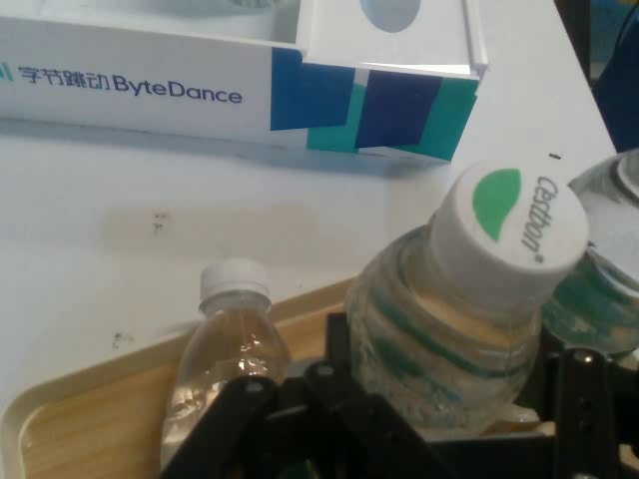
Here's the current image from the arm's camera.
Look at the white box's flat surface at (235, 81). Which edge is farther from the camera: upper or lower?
The lower edge
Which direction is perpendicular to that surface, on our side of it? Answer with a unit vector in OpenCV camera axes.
x=-0.06, y=0.83, z=-0.55
